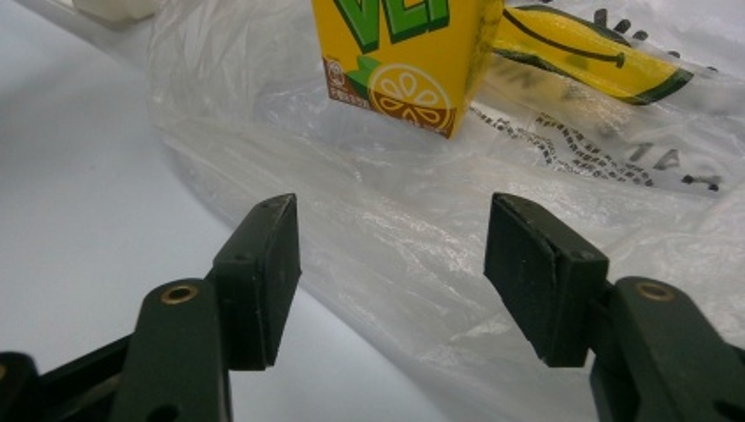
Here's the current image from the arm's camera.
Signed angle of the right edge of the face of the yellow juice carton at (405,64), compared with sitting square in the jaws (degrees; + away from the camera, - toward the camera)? -27
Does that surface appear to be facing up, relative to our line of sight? No.
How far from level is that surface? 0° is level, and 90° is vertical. 82 degrees.
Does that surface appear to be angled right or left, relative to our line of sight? Left.
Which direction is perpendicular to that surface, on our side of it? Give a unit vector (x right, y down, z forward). [-0.46, 0.74, -0.49]
